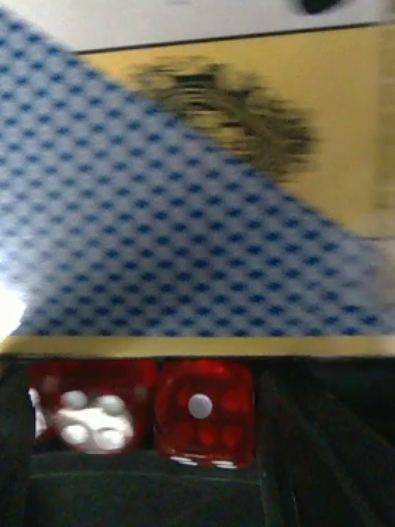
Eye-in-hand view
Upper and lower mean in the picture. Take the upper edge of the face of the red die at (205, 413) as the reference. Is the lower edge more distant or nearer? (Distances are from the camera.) more distant
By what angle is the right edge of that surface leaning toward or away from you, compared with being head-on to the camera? 2° toward
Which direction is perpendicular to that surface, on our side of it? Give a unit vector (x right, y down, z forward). (-0.04, 0.17, -0.98)
